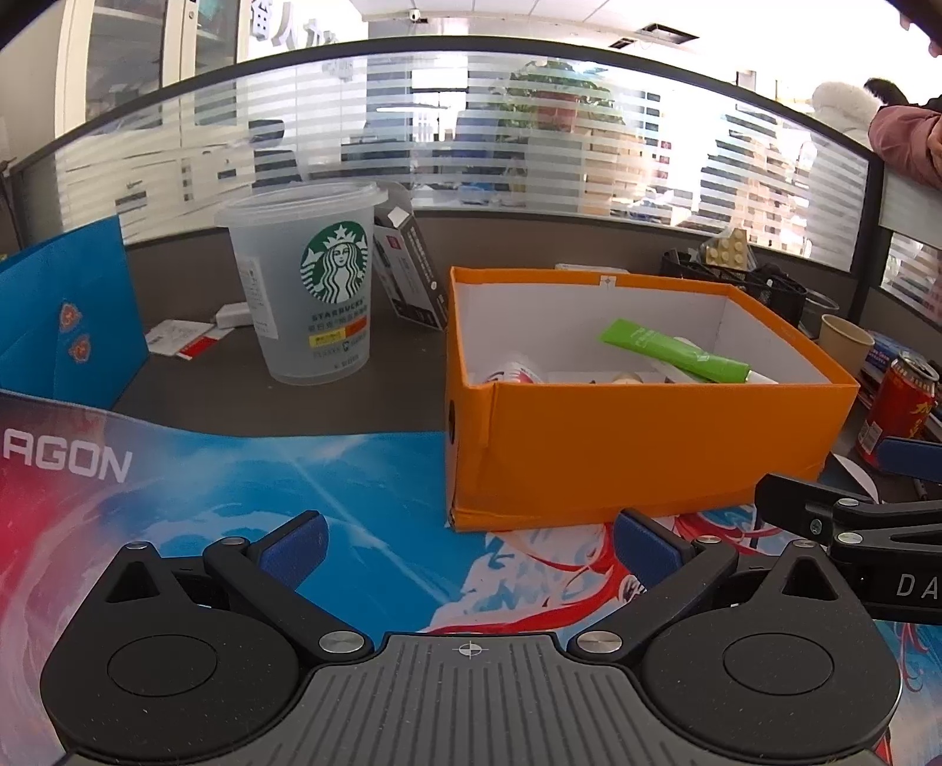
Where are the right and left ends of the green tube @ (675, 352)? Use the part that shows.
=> (746, 381) and (603, 325)
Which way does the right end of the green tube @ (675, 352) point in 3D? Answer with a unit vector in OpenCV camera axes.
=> [0.62, 0.35, -0.71]
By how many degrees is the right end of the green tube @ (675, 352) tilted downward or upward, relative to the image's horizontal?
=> 21 deg down.
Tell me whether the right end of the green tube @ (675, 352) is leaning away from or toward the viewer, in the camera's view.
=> Toward.
